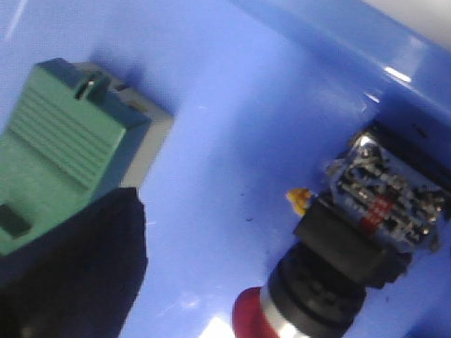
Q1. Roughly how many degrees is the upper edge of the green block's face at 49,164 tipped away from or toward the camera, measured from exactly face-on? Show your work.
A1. Normal (right, down, forward): [-0.40, 0.16, -0.90]
Result: 11 degrees toward.

